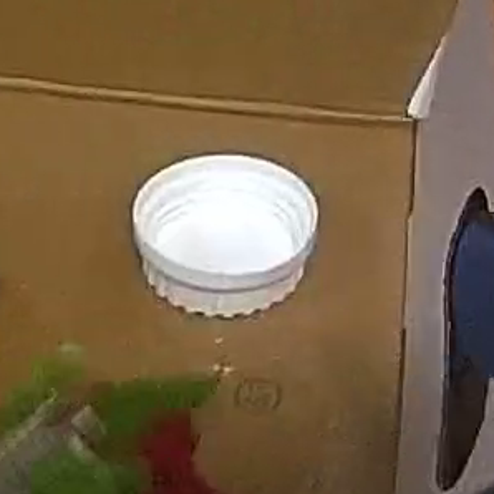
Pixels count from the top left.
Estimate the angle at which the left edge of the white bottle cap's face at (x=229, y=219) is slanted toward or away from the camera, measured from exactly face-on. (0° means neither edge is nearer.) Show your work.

Normal (right, down, forward): [0.06, -0.65, -0.75]
Result: 4° toward

